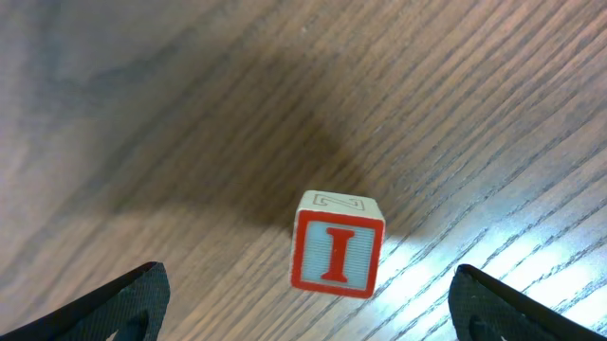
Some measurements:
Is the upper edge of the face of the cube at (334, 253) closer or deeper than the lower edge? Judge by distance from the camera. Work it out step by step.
Normal (right, down, forward): (-0.10, 0.13, -0.99)
Result: Closer.
